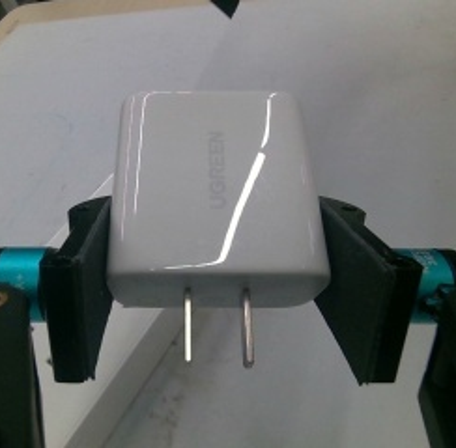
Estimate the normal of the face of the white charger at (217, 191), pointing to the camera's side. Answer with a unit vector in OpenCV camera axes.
(0.10, -0.45, -0.89)
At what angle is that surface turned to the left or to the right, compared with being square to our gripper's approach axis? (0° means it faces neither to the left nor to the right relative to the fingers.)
to the left by 1°
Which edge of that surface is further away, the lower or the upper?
the upper edge
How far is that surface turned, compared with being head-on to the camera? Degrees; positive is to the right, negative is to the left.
5
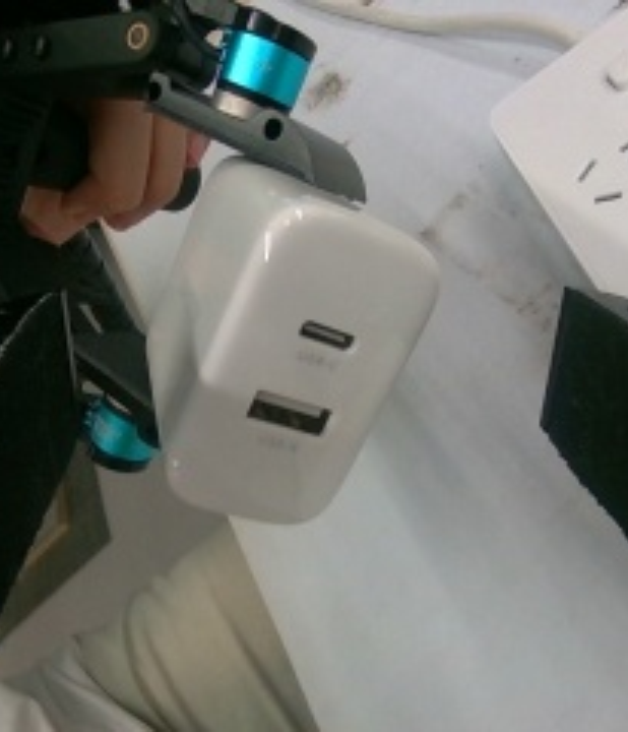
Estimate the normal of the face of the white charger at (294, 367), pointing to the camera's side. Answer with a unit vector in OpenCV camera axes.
(0.12, 0.39, -0.91)
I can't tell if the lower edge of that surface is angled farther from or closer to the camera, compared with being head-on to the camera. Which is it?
farther from the camera
